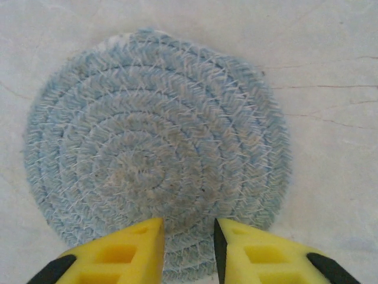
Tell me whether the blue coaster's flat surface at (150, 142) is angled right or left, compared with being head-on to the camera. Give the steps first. Normal (right, down, forward): [-0.13, 0.21, -0.97]
Result: Left.
